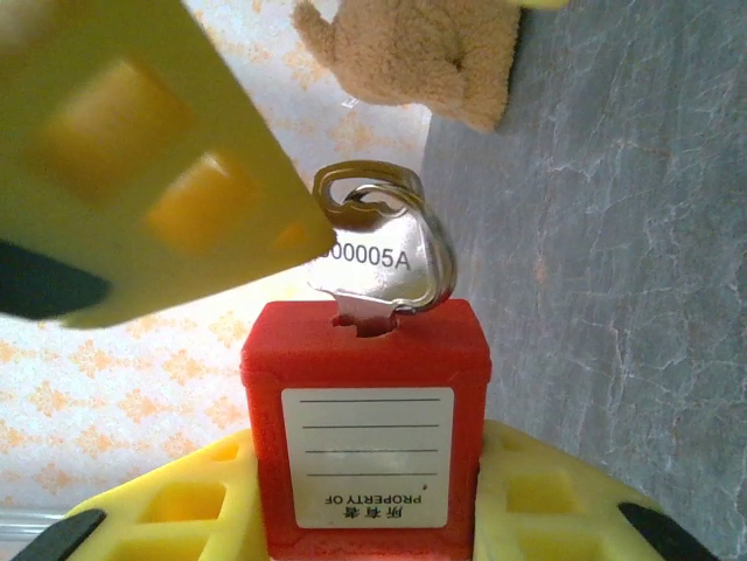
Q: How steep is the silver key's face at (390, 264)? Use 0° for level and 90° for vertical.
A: 71°.
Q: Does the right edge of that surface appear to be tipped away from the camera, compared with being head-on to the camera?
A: No.
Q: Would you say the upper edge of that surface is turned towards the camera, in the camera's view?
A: Yes.
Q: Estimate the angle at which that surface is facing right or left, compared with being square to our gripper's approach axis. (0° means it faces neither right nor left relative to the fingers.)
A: 10° left.
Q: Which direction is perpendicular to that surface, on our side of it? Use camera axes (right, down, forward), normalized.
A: x=-0.18, y=0.26, z=-0.95
